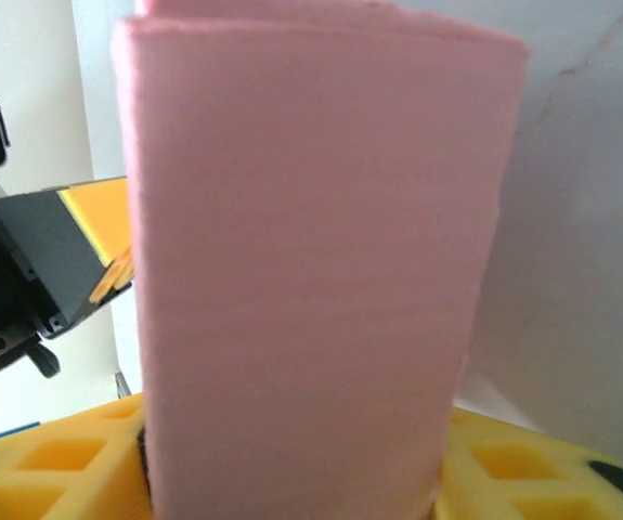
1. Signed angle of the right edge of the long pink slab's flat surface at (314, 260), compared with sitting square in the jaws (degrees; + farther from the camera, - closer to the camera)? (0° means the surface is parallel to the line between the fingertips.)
10
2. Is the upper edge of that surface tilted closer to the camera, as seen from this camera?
yes
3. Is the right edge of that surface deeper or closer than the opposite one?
deeper
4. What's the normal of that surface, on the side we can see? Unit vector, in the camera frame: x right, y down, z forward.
x=0.24, y=0.29, z=-0.93
